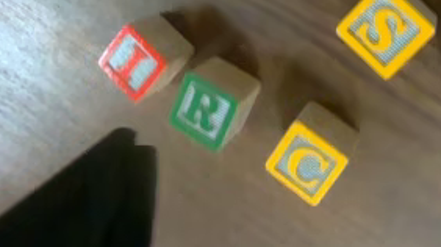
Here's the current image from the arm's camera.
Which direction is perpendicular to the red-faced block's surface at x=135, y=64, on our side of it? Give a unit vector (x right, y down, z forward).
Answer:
(-0.41, 0.35, -0.84)
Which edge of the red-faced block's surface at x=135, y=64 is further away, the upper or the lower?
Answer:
lower
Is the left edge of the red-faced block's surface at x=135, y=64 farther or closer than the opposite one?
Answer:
farther
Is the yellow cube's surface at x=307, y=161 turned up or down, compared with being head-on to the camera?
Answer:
down
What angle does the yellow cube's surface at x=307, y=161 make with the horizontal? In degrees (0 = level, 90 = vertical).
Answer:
1 degree
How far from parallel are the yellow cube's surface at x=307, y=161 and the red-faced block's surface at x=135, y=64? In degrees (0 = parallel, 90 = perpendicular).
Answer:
1 degree
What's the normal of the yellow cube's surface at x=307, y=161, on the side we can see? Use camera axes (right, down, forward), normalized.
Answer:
(-0.43, 0.36, -0.83)
